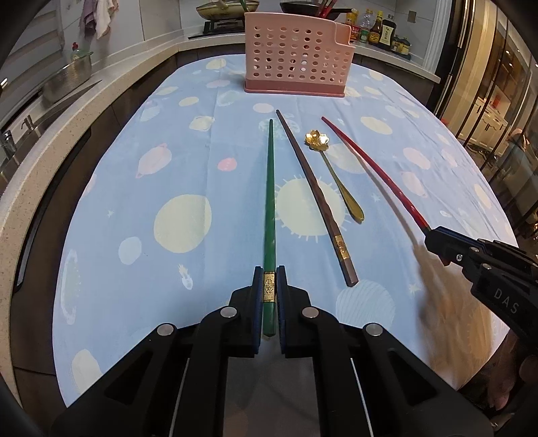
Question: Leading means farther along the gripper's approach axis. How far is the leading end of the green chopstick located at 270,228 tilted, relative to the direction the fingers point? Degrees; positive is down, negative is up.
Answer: -37

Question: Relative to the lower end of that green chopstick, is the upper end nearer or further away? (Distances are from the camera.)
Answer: further away

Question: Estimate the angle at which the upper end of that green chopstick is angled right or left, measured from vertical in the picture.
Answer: 0°

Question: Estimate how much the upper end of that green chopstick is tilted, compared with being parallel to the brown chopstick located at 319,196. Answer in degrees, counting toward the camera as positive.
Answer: -6

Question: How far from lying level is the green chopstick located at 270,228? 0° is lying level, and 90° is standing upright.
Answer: 4°

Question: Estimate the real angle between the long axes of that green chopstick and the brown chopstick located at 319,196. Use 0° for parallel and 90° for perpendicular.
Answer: 13°

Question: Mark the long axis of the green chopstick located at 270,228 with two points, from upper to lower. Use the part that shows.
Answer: 270,119 and 269,336

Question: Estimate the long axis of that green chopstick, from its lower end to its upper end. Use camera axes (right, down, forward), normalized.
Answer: x=0.01, y=-0.79, z=0.61

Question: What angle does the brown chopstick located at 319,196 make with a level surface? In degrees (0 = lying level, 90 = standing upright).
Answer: 0°

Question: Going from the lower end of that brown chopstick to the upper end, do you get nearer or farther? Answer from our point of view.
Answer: farther

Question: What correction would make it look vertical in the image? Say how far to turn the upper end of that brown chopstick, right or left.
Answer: turn it right by 24°

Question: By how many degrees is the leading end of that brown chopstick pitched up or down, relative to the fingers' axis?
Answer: up by 42°

